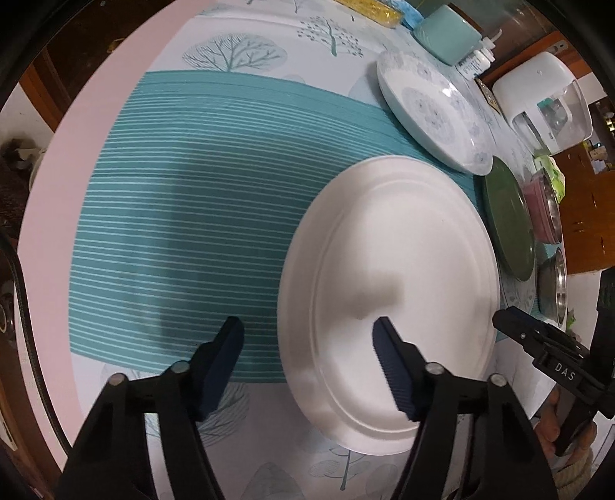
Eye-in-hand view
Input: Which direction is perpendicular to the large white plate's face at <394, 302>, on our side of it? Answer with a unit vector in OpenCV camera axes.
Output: x=0.32, y=-0.15, z=-0.93
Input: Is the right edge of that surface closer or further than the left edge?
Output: further
